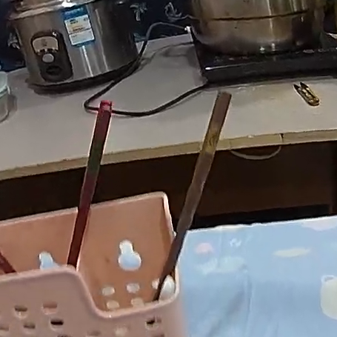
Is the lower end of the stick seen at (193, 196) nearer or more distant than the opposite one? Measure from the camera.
more distant
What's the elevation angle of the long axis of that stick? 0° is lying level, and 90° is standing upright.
55 degrees
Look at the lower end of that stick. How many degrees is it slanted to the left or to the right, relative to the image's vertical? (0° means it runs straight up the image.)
18 degrees left
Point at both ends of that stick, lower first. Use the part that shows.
(157, 301) and (225, 91)
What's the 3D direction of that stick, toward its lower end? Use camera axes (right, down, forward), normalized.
[-0.29, 0.95, 0.13]
